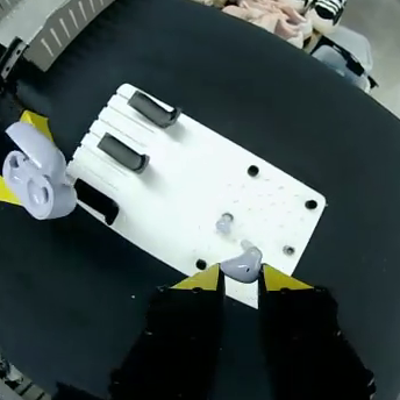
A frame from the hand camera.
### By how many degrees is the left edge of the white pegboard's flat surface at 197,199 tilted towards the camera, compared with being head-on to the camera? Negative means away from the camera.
-1

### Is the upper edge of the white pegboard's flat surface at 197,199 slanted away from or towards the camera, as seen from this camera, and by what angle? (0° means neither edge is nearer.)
Away from the camera by 5°

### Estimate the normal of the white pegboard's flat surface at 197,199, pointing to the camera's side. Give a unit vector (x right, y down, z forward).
[-0.01, -0.08, -1.00]

